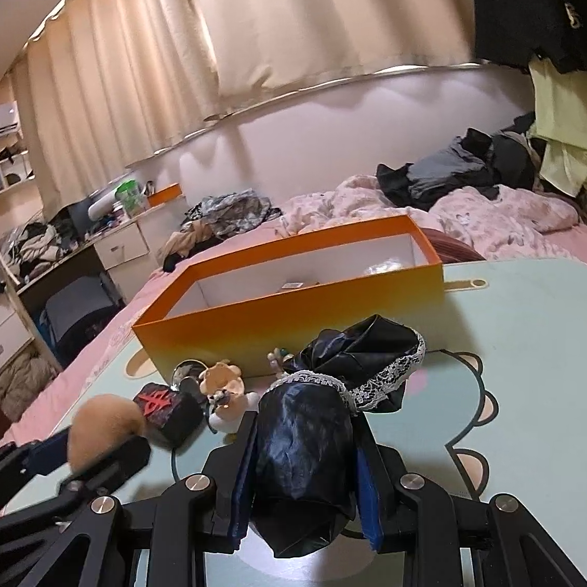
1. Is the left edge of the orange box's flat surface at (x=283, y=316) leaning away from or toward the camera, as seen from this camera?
away
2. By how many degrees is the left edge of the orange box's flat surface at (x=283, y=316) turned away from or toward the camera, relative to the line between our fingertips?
7 degrees away
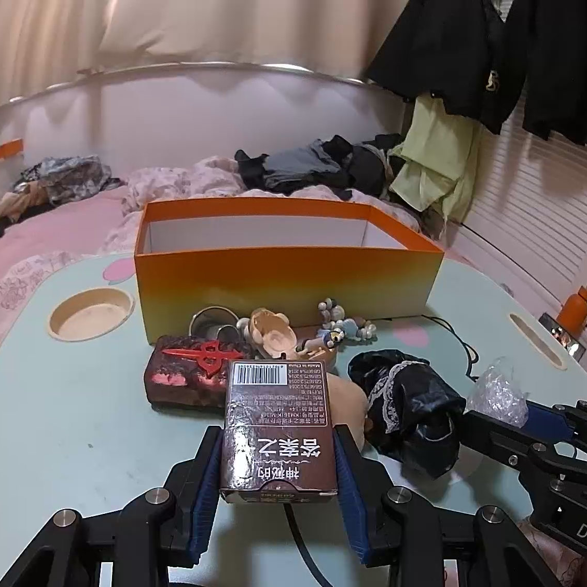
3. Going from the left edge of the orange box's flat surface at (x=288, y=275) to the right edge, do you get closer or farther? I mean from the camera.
farther
